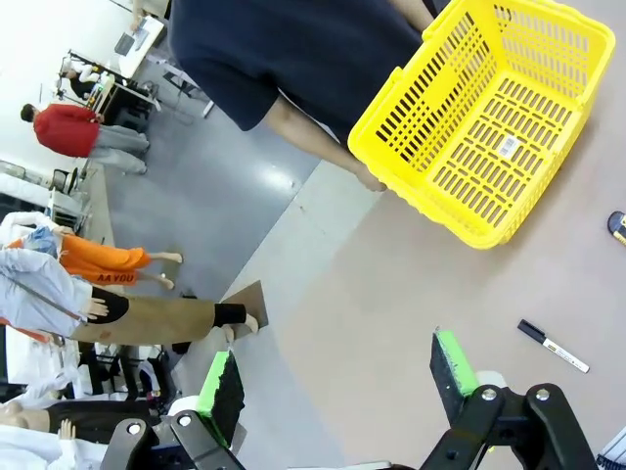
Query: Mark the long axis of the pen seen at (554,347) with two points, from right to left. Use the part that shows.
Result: (587,371) and (519,322)
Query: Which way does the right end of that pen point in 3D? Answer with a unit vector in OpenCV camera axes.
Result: [0.63, 0.47, -0.62]
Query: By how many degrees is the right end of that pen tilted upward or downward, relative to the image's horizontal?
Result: 36 deg down
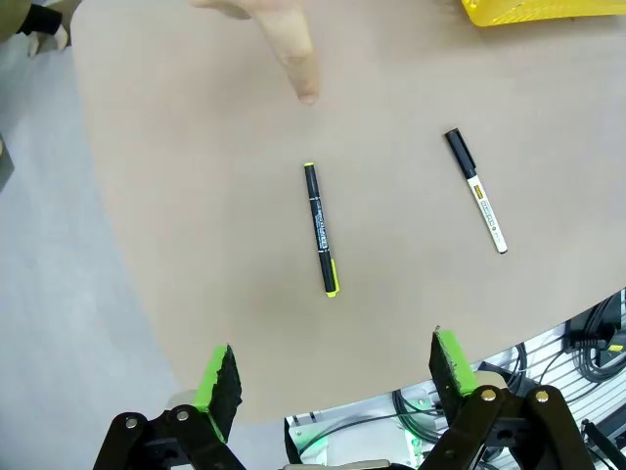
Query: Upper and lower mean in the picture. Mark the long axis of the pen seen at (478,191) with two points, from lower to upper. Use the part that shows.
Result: (503,253) and (450,130)
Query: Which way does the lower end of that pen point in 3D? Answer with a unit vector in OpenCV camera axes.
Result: [0.48, 0.87, 0.13]
